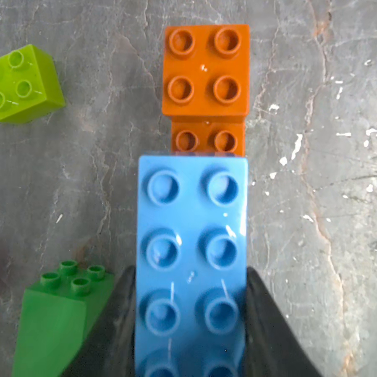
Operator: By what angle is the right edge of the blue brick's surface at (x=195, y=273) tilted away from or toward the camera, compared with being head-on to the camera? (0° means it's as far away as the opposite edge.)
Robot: Away by 3 deg
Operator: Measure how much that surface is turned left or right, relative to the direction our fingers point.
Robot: Right by 3 deg
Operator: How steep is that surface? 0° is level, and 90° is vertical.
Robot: 9 deg
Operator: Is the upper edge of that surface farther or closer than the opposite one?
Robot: Closer
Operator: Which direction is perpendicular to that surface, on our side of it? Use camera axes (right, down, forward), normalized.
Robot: (0.03, 0.12, -0.99)
